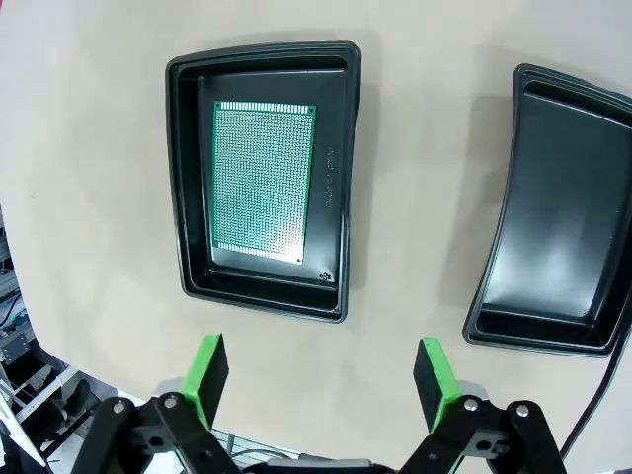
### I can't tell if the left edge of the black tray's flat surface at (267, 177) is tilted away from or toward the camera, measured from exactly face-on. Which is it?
Away

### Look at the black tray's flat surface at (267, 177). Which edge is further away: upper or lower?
Lower

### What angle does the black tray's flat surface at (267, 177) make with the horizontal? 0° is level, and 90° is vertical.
0 degrees

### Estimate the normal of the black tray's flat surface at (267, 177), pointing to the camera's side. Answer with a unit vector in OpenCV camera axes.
[-0.24, 0.32, -0.92]

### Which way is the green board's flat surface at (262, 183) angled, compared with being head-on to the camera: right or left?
Left

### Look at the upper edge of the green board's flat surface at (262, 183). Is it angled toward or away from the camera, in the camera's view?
Toward

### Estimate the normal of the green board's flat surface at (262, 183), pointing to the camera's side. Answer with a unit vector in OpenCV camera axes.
[-0.25, 0.31, -0.92]

